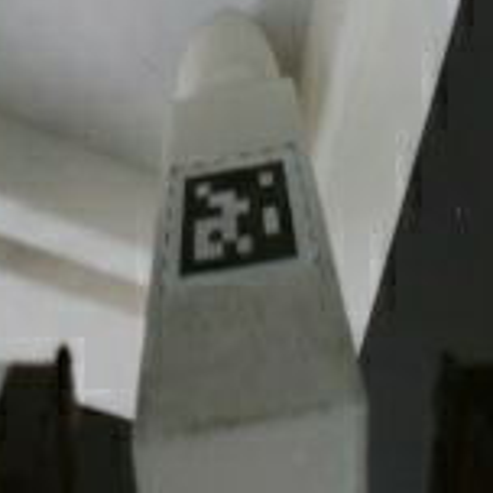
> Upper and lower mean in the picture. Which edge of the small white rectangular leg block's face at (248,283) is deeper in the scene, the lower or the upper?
Upper
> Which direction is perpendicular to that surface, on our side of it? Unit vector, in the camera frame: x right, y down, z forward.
(-0.09, -0.84, -0.54)
